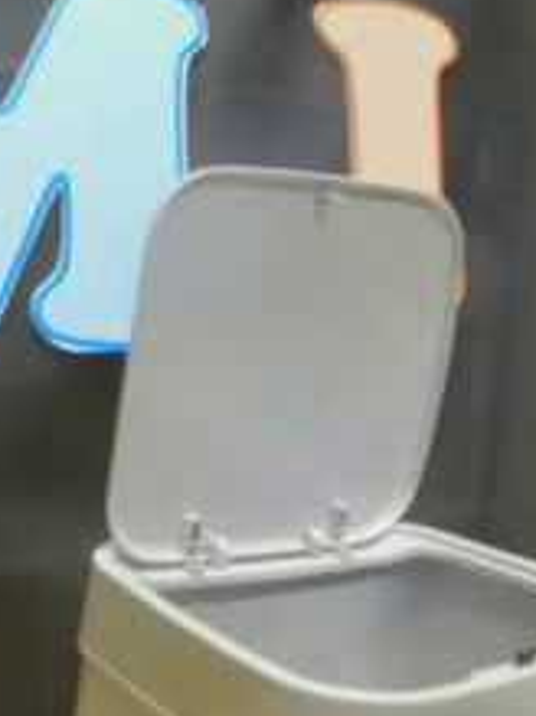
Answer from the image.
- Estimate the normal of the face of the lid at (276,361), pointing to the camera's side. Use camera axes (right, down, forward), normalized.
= x=0.60, y=0.20, z=-0.78
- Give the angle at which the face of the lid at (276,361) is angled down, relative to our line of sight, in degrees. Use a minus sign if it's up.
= 15
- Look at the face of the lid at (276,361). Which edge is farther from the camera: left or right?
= right
